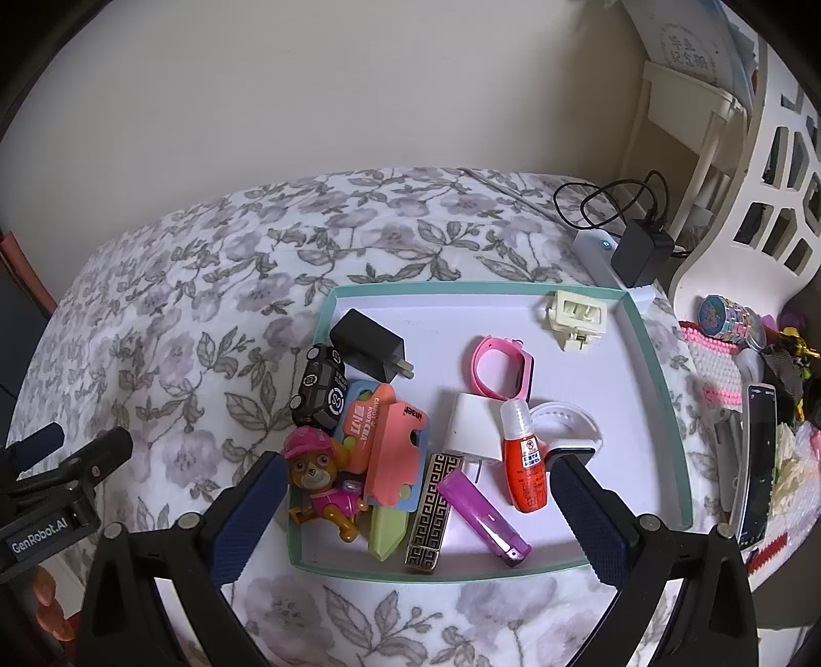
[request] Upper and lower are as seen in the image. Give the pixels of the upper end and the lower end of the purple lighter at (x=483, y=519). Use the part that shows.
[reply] (x=445, y=476) and (x=522, y=561)
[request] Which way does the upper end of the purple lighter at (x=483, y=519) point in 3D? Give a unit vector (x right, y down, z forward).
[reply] (-0.63, -0.73, 0.26)
